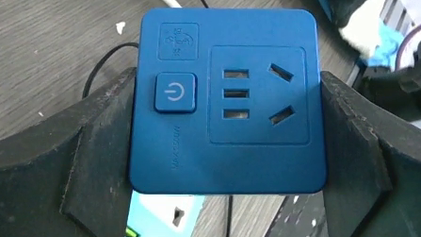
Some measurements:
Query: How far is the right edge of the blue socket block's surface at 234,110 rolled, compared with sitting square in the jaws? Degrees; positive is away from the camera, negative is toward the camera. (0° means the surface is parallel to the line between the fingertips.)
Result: 4
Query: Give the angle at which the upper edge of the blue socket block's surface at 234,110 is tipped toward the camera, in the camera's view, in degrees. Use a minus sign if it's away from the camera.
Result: -5
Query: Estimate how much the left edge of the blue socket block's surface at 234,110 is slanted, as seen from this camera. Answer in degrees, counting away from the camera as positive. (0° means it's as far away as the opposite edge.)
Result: -4
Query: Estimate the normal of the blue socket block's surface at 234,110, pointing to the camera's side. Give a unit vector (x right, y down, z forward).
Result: x=0.01, y=-0.07, z=-1.00
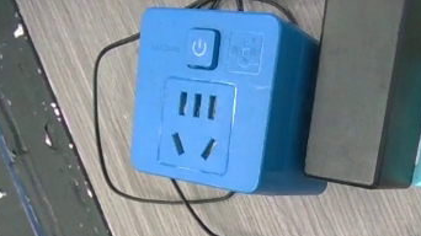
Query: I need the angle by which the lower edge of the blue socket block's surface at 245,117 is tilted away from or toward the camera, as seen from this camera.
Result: 7° toward
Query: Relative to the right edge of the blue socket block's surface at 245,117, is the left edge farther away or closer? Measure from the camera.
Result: farther away
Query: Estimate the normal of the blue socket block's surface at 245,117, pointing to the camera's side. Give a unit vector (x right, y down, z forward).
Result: x=-0.57, y=-0.10, z=-0.81
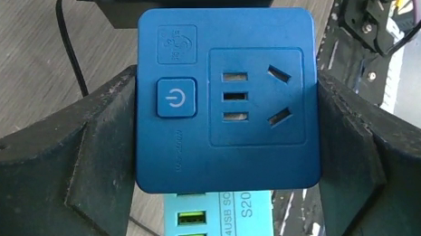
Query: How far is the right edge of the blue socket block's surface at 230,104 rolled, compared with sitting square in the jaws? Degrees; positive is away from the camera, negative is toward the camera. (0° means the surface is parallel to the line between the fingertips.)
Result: 3
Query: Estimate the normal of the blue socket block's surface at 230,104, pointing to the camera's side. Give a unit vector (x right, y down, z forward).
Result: x=0.00, y=0.08, z=-1.00
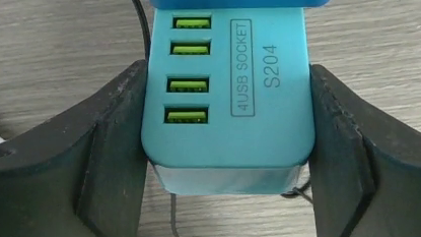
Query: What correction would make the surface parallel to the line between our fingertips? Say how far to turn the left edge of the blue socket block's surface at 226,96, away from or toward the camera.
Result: turn it 1° toward the camera
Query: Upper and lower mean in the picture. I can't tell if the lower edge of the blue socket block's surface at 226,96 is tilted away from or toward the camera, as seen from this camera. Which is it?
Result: toward
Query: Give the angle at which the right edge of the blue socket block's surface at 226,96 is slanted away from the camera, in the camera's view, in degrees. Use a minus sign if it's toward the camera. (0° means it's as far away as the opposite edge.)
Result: -2
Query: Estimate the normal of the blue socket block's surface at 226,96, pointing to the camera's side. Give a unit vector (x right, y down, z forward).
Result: x=-0.07, y=-0.33, z=-0.94
